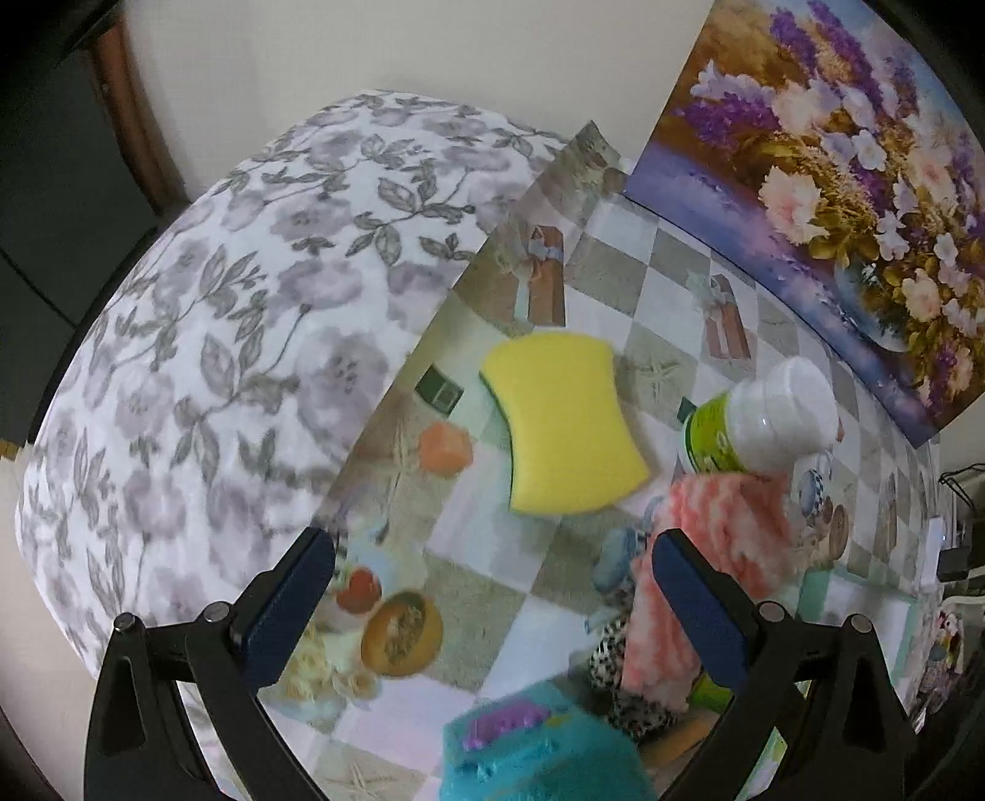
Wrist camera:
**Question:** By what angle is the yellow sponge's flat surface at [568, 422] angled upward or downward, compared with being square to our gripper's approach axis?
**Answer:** up by 32°

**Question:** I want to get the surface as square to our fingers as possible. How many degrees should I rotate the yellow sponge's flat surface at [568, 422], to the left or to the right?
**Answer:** turn it left by 14°

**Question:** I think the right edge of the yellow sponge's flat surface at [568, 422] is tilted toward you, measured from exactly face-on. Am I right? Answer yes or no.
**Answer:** no

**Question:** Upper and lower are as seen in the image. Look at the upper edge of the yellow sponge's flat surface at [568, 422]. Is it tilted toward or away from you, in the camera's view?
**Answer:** away

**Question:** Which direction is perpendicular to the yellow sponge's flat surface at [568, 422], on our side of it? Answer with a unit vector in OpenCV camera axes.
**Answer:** (0.22, -0.34, -0.91)

